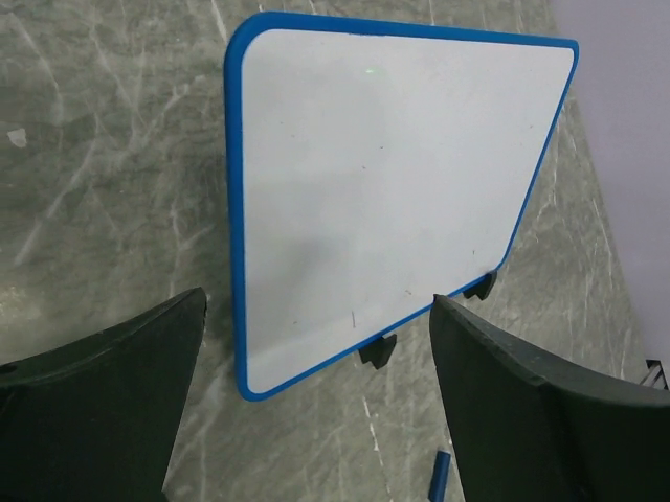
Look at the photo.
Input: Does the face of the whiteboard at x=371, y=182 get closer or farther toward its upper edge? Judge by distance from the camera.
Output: Closer
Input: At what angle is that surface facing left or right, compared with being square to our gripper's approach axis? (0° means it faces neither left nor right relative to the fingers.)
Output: Right by 41°
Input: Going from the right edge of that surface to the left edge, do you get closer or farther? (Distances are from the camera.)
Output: Closer
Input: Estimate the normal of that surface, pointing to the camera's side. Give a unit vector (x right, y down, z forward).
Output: x=0.64, y=0.45, z=-0.63
